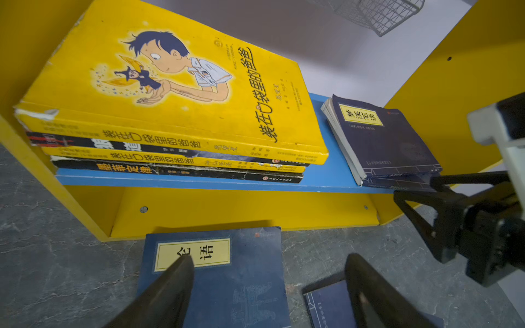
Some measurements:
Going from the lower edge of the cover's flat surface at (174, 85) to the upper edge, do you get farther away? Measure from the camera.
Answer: yes
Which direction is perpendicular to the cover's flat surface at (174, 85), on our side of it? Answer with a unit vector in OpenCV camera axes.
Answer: (0.34, -0.48, -0.81)
